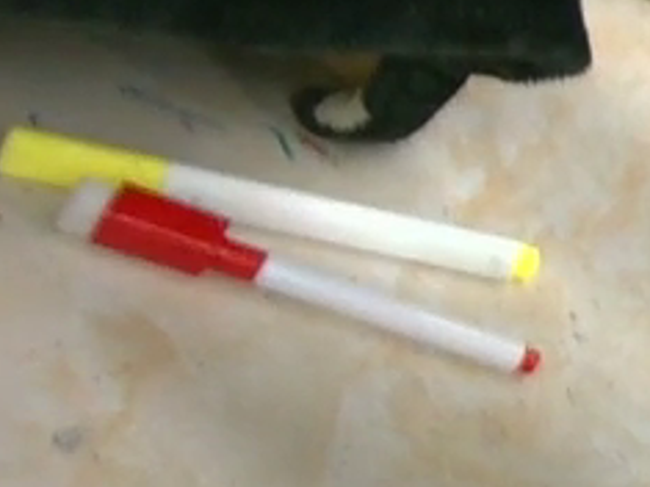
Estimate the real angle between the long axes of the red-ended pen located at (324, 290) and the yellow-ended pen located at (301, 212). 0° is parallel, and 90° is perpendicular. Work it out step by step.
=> Ends: right (537, 367); left (67, 199)
Axis, left to right (right, down, forward): [0.90, 0.42, 0.09]
Other ends: right (538, 269); left (4, 142)
Other axis, left to right: [0.94, 0.27, 0.19]
Result: 11 degrees
